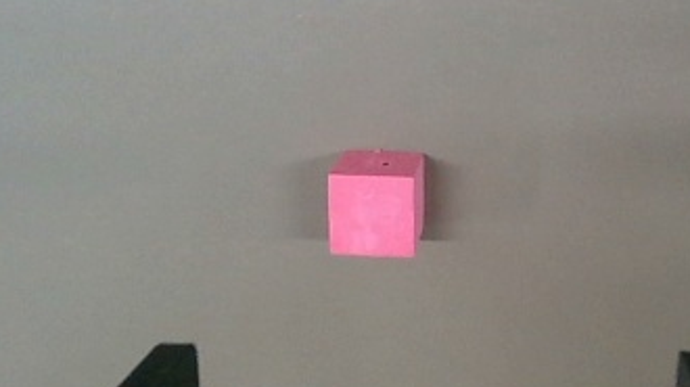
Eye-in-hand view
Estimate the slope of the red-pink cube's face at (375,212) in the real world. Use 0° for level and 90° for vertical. 1°
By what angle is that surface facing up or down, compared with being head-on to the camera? Down by 20°
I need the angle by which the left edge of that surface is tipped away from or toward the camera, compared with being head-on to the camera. Away by 11°
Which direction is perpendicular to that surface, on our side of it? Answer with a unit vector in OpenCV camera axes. x=-0.22, y=0.31, z=-0.92
